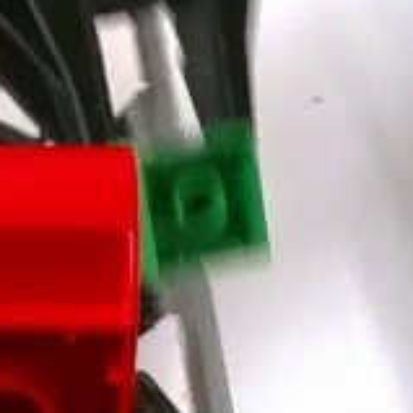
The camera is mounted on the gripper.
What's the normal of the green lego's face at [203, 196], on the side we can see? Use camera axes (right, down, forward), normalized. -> (0.33, 0.09, -0.94)
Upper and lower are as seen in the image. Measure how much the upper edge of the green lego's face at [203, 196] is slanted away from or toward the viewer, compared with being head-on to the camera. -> Toward by 5°.
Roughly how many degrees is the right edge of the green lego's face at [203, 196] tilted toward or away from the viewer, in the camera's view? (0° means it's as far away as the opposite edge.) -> Away by 19°.
